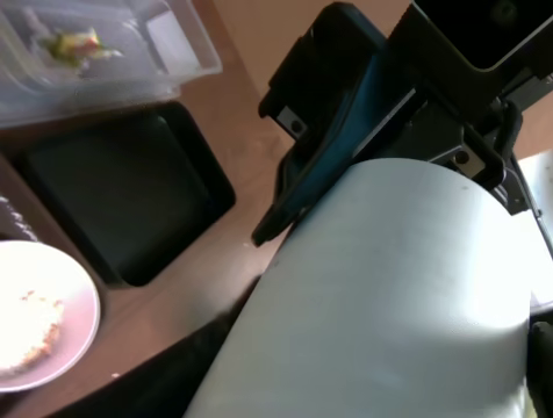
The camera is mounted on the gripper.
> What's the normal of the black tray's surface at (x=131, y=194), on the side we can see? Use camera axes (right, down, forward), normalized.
[0.83, -0.31, -0.47]
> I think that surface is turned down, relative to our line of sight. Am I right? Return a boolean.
false
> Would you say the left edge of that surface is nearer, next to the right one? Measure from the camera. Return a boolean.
true
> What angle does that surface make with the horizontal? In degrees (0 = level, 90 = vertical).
1°
